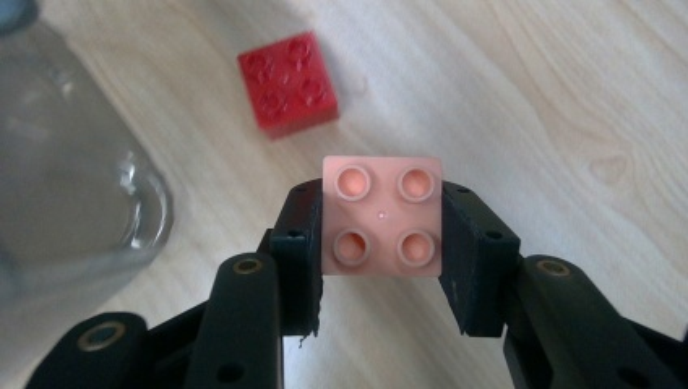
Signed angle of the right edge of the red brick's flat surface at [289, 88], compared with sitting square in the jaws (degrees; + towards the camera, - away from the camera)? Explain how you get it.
Normal (right, down, forward): x=-0.01, y=-0.04, z=-1.00
Line between the fingertips: x=1.00, y=0.01, z=0.01
Result: 1
